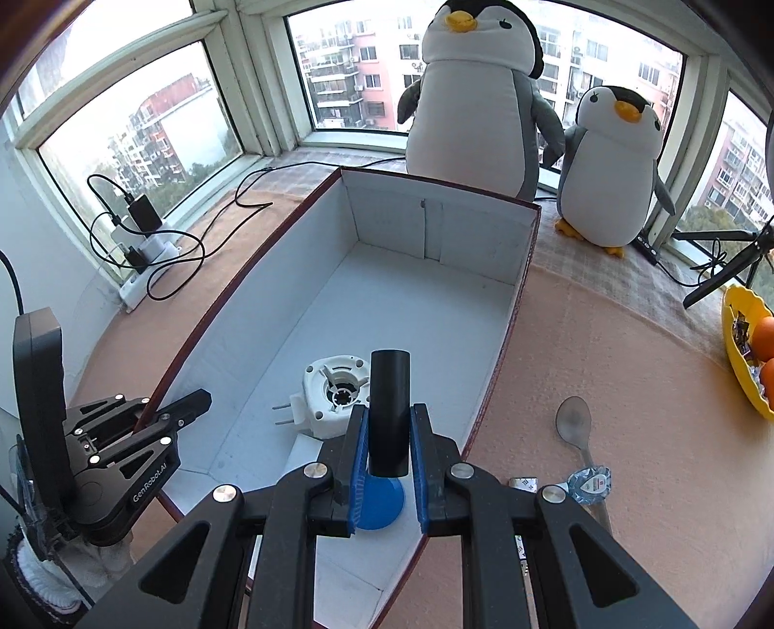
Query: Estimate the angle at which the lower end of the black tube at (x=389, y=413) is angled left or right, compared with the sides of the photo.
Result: 2 deg left
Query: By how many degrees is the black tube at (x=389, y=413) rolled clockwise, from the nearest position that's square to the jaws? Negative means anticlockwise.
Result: 2
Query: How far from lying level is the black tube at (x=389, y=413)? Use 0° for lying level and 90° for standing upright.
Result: 22 deg
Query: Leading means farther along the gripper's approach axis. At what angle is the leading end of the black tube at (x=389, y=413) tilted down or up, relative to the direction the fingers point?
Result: 68 deg up
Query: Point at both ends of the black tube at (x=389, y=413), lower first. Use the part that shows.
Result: (x=387, y=477) and (x=391, y=349)
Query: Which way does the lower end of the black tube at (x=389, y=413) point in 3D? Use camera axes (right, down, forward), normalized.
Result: (-0.03, 0.98, -0.20)
